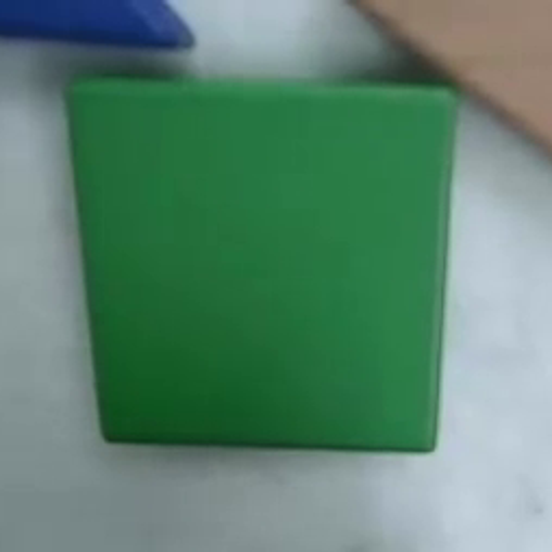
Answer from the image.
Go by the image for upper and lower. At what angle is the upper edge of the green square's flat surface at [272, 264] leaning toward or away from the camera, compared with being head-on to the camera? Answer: Toward by 9°
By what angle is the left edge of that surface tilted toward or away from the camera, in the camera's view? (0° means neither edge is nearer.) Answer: Away by 10°
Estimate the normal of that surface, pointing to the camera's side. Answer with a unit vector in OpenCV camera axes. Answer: x=-0.17, y=0.16, z=-0.97
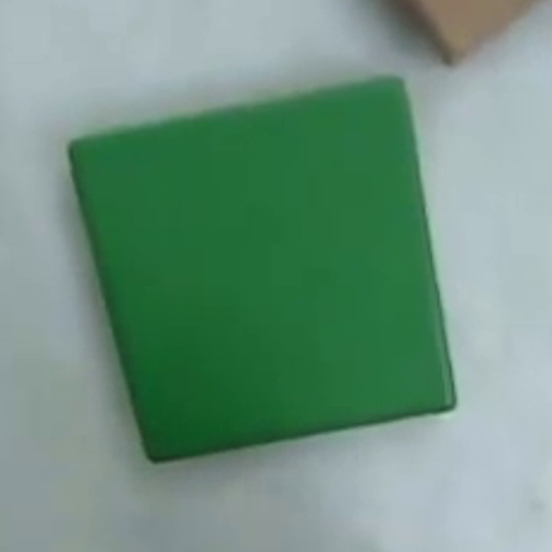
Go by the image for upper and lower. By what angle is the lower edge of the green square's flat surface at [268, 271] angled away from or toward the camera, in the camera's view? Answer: Away by 6°
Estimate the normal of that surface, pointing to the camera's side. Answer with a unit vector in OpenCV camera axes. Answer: x=-0.13, y=0.10, z=-0.99
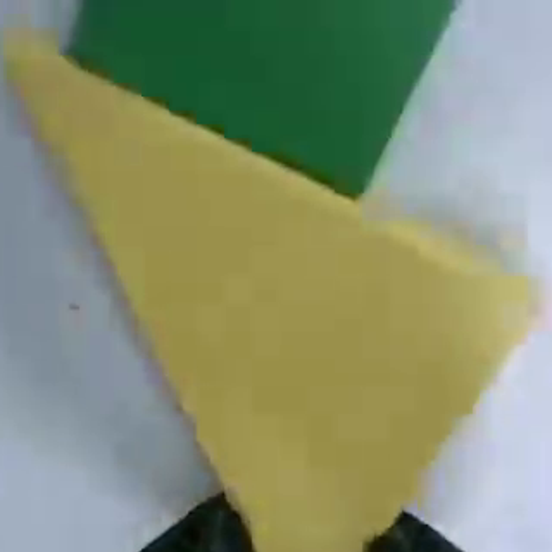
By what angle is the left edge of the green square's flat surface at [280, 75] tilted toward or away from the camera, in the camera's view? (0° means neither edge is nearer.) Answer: Away by 9°
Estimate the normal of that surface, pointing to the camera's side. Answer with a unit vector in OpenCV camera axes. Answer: x=-0.16, y=0.35, z=-0.92
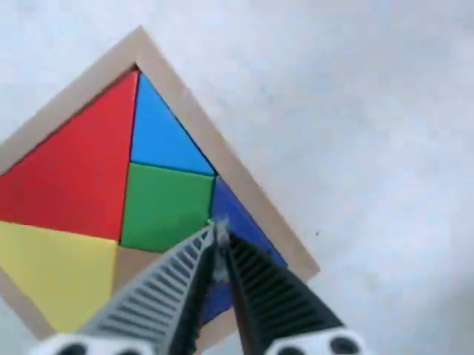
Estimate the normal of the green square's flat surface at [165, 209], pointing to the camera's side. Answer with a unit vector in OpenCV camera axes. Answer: x=-0.03, y=0.16, z=-0.99
